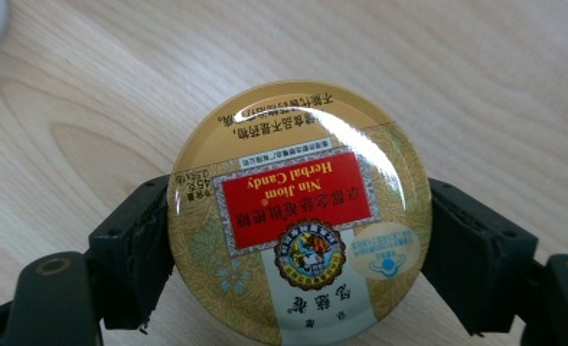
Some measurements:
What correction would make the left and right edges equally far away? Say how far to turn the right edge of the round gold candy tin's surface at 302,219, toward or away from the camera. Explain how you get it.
Normal (right, down, forward): [0.06, -0.08, -1.00]
Result: turn it toward the camera by 7°
